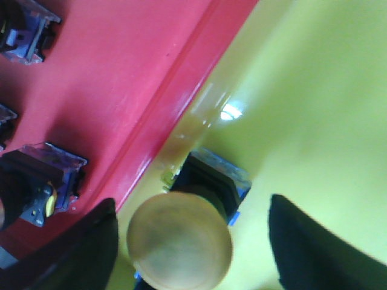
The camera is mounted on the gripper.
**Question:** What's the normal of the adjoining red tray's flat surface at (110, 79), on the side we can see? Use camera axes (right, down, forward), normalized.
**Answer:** [-0.22, 0.21, -0.95]

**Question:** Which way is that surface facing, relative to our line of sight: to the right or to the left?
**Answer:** left

